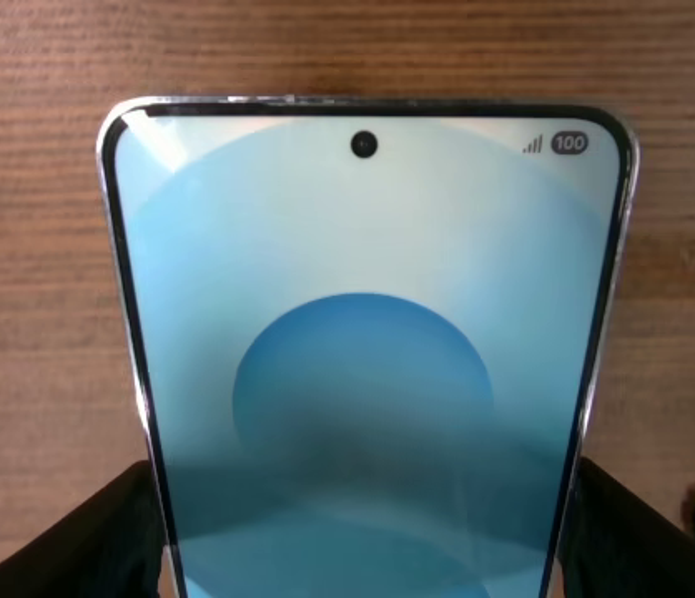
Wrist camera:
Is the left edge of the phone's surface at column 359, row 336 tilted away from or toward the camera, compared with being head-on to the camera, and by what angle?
1° away

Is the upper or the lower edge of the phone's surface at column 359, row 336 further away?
lower

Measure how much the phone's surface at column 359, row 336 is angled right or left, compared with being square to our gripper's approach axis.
1° left

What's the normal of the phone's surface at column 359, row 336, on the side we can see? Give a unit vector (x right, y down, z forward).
x=-0.04, y=0.39, z=-0.92

